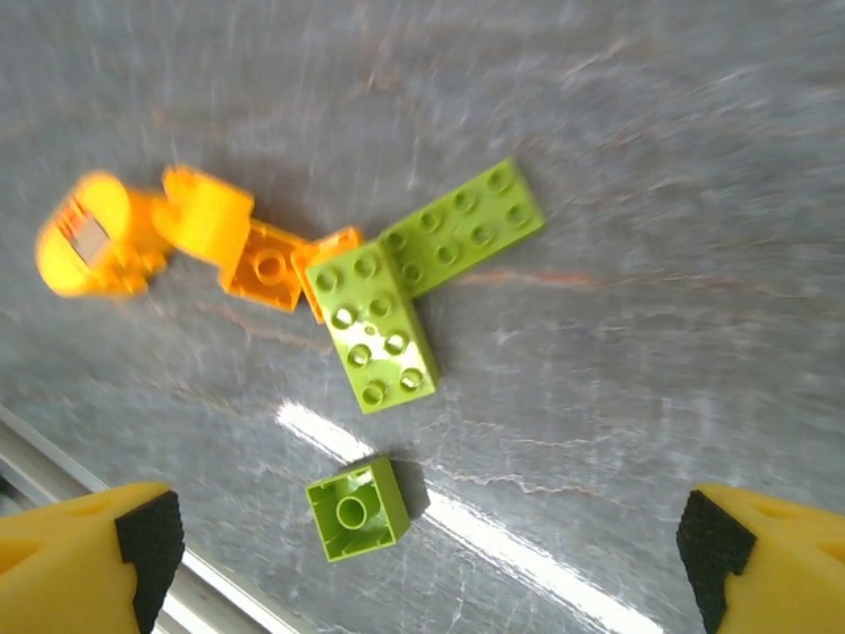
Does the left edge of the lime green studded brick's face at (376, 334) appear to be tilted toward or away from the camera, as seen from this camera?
away from the camera
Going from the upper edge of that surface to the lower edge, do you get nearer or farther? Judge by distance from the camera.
farther
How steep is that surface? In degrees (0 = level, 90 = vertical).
16 degrees
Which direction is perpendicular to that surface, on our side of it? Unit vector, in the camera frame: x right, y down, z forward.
(-0.13, 0.19, -0.97)
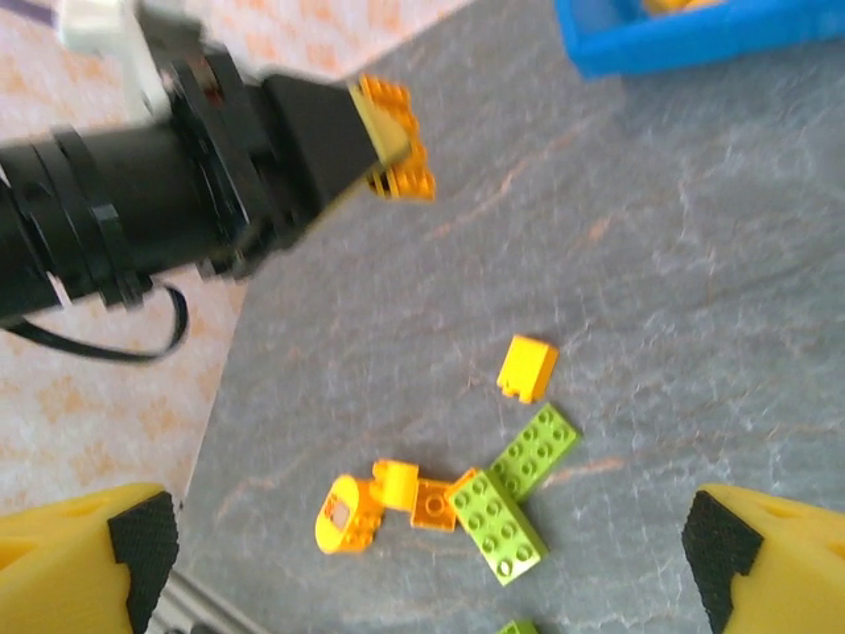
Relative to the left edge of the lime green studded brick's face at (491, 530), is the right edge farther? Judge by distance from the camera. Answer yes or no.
no
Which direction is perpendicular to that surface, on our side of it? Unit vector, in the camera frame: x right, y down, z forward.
(-0.49, -0.20, -0.85)
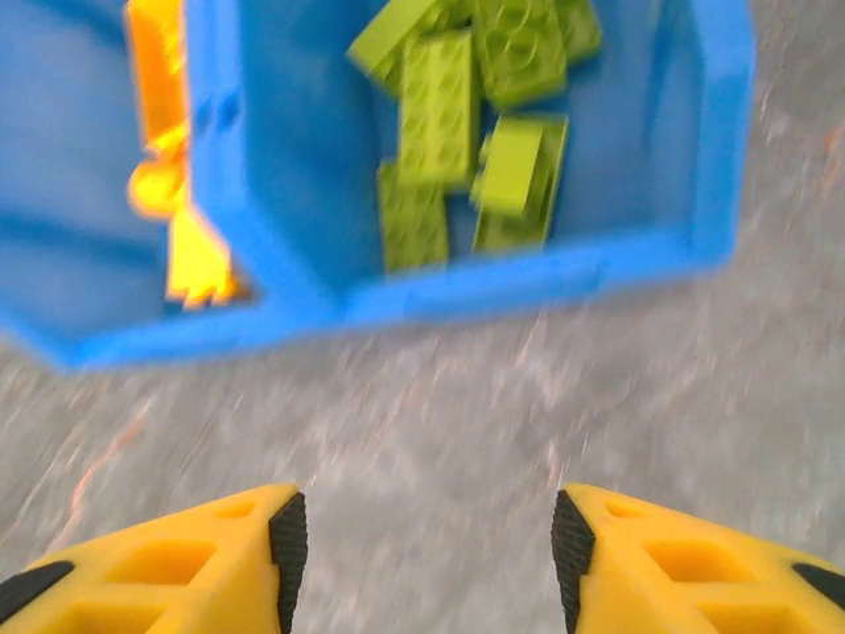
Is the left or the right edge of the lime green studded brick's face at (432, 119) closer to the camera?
the right edge
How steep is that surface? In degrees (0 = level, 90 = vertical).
4 degrees
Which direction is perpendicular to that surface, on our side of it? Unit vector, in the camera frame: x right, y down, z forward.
(-0.40, -0.06, -0.92)
